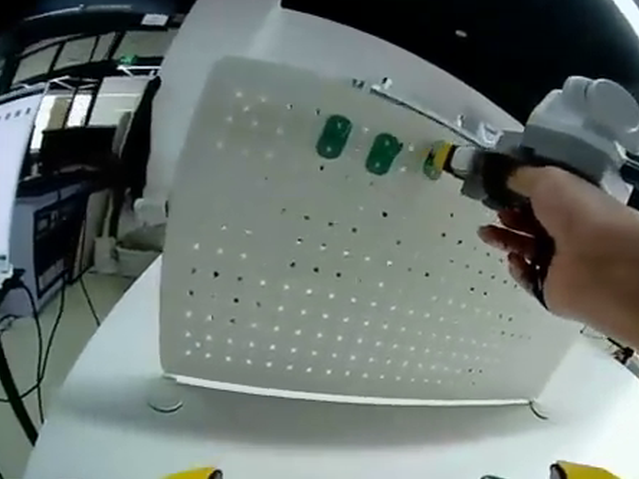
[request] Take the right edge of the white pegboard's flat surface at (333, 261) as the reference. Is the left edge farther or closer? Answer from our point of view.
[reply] Closer
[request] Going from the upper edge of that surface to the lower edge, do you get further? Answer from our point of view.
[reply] Yes
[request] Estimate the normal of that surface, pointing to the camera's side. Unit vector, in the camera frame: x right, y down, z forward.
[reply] x=0.13, y=0.25, z=-0.96
